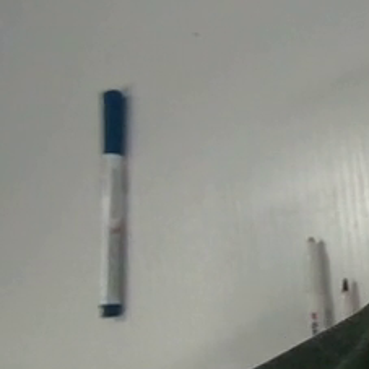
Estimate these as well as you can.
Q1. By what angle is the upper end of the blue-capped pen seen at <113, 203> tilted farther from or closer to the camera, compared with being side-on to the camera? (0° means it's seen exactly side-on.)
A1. Farther from the camera by 13°

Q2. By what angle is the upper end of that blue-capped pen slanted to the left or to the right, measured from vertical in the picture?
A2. To the right by 1°

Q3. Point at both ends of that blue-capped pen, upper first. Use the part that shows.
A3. <116, 90> and <112, 316>

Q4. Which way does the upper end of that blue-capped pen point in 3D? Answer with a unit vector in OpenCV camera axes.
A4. [0.00, -0.97, 0.24]

